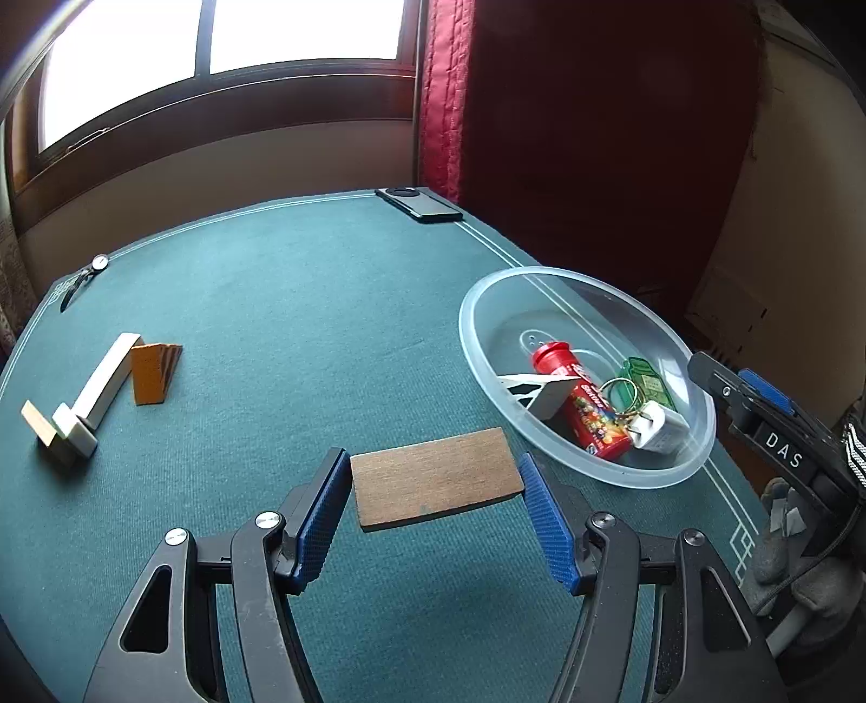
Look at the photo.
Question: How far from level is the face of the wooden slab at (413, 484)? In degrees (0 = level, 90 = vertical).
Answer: 11 degrees

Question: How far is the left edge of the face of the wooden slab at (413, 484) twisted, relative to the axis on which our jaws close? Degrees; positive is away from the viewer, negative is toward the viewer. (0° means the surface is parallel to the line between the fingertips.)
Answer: 4

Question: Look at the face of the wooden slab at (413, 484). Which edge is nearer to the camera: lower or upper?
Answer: Lower

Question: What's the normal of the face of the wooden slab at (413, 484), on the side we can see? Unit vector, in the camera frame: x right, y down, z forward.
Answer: x=-0.06, y=-0.72, z=-0.70

